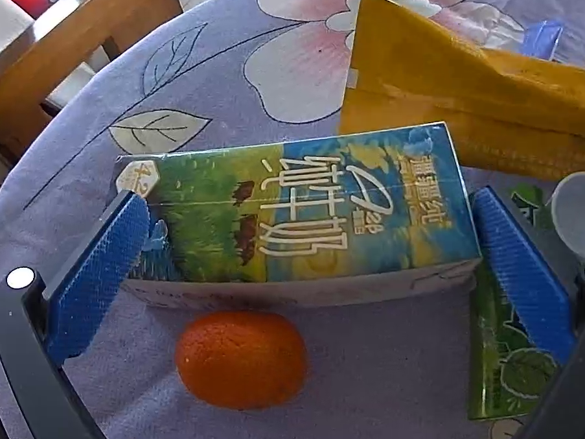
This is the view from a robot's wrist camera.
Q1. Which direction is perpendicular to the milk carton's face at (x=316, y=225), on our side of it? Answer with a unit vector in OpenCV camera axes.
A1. (-0.16, -0.33, -0.93)

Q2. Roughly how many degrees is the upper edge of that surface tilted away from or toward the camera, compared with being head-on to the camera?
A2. Away by 19 degrees

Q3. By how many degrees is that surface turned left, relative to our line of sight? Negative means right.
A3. 7

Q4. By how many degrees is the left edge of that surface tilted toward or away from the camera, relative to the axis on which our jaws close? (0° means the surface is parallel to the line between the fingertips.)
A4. Away by 8 degrees

